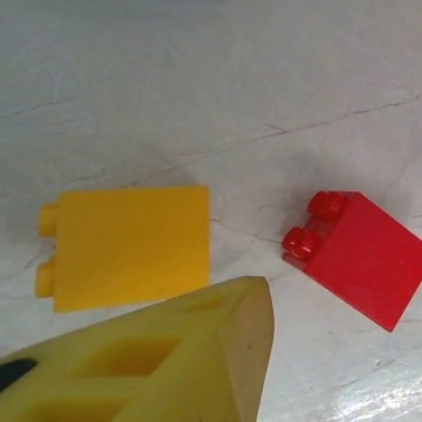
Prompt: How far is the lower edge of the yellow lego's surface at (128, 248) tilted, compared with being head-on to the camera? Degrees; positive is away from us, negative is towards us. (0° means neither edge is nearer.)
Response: 6

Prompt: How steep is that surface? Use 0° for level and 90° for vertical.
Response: 1°.

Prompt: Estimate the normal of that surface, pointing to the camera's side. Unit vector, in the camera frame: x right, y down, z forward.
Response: x=0.09, y=0.04, z=-1.00

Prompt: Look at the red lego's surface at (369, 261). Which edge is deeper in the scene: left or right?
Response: Right.

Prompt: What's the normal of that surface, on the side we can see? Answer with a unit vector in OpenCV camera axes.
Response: x=0.09, y=0.04, z=-1.00

